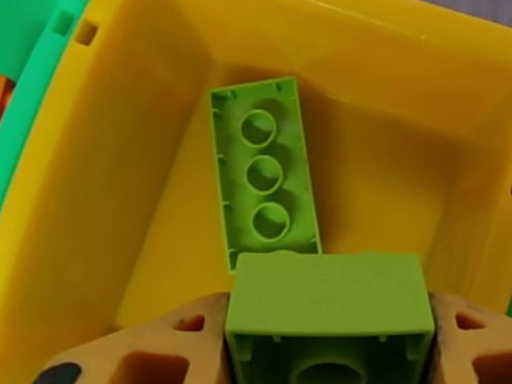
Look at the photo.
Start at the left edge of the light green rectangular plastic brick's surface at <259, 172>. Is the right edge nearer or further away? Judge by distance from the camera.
Nearer.
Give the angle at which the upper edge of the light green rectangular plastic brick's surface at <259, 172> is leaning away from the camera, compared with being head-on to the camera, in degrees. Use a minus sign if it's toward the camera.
7
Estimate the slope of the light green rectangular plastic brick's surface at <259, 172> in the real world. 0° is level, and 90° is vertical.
2 degrees.
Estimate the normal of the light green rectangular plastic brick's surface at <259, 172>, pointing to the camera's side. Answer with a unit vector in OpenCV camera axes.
(-0.21, -0.09, -0.97)
